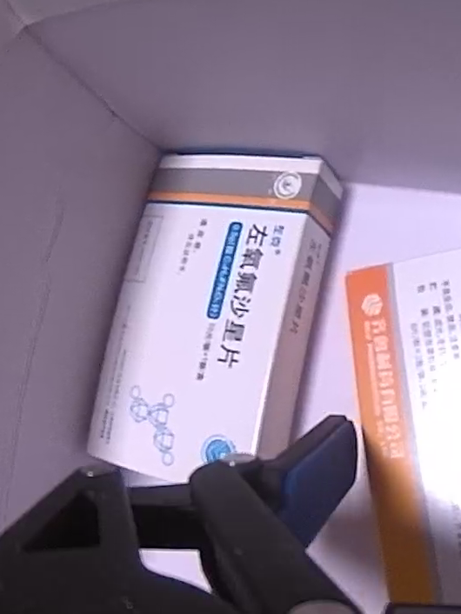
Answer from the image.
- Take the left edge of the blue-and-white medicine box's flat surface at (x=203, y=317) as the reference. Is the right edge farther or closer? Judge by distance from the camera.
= Closer.
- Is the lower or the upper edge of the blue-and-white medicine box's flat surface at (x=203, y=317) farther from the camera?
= The upper edge.
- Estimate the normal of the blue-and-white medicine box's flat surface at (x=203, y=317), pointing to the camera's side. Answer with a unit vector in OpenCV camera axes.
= (-0.51, -0.25, -0.82)
